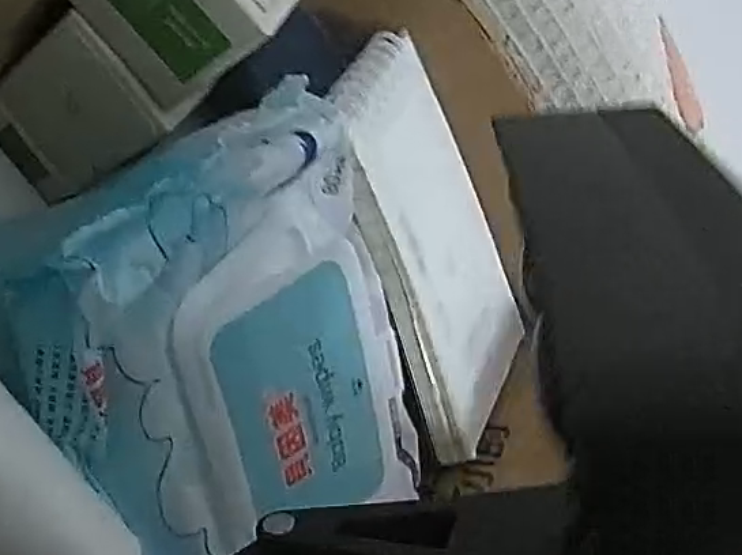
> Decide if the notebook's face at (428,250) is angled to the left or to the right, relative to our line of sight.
Right.
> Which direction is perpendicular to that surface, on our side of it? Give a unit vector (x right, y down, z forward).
[0.81, -0.03, -0.58]
